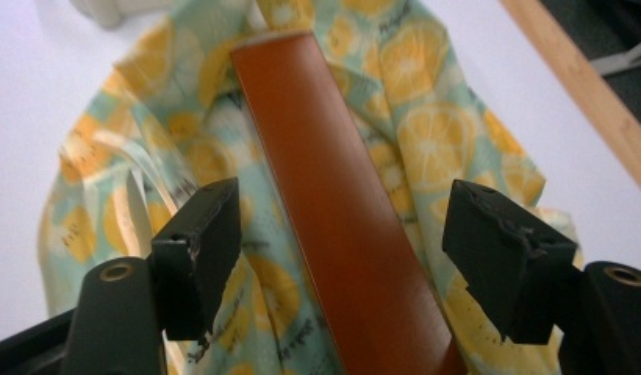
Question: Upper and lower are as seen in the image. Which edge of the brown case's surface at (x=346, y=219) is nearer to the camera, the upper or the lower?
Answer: Lower

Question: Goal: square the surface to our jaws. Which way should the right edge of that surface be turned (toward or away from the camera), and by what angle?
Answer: Turn it 4 deg toward the camera

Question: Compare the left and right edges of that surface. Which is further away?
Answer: Right

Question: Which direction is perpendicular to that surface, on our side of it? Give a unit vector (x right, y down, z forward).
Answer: (0.11, -0.33, -0.94)

